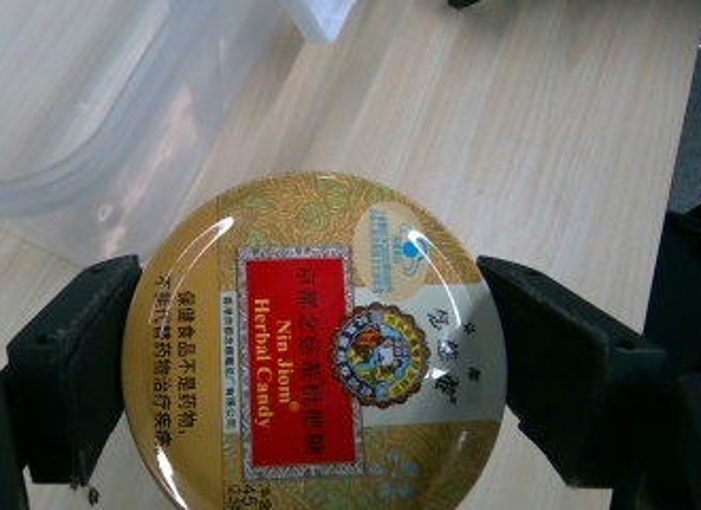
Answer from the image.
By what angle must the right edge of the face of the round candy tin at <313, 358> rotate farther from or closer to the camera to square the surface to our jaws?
turn it 2° closer to the camera

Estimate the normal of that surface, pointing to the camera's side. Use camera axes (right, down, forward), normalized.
(0.21, -0.16, -0.96)

